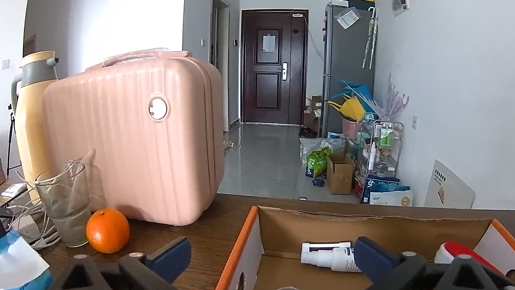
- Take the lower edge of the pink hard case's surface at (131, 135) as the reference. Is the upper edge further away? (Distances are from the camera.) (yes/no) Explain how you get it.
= Normal (right, down, forward): x=-0.11, y=0.30, z=-0.95
Result: no
